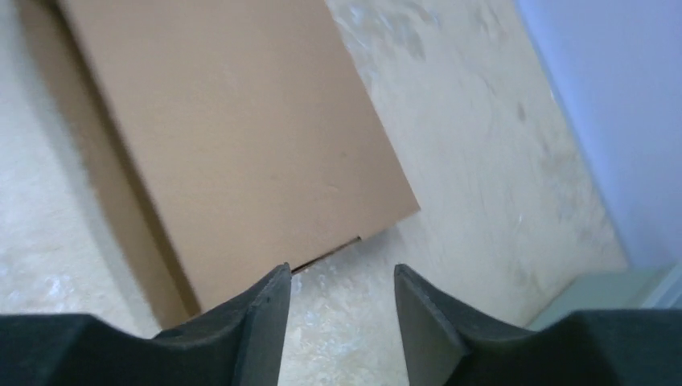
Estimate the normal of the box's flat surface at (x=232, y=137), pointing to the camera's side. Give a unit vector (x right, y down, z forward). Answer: (0.33, -0.17, -0.93)
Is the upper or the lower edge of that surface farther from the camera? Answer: the upper edge
